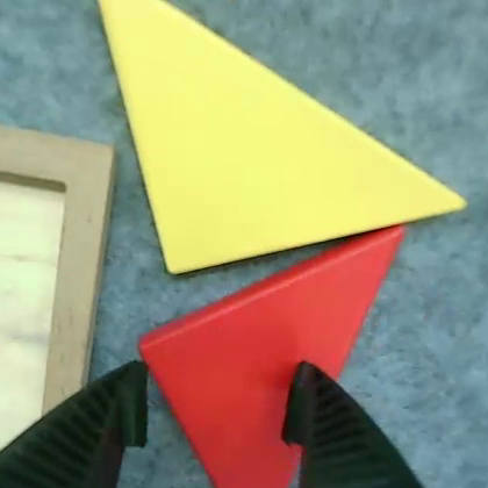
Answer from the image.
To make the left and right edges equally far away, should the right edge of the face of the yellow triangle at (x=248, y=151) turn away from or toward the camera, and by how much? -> turn it toward the camera by 5 degrees
